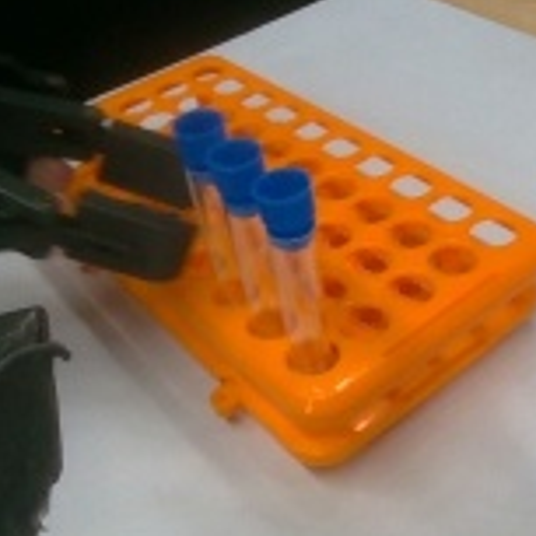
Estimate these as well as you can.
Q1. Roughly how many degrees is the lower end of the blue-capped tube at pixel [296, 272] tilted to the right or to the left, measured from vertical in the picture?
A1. 9° right

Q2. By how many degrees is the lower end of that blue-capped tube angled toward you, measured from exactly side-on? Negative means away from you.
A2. -46

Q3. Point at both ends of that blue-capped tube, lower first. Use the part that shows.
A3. [311, 373] and [280, 169]

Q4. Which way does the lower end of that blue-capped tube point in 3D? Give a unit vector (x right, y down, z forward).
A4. (0.13, 0.71, 0.69)

